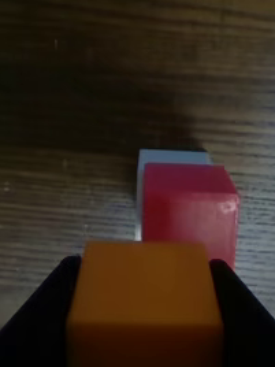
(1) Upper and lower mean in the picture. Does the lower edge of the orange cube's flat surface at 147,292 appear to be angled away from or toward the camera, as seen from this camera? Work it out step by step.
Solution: Normal (right, down, forward): x=0.04, y=-0.88, z=-0.48
Result: toward
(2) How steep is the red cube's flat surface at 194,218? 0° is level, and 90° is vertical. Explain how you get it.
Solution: Normal (right, down, forward): x=0.01, y=0.23, z=-0.97
Up: x=-0.03, y=0.30, z=-0.95
Result: 5°
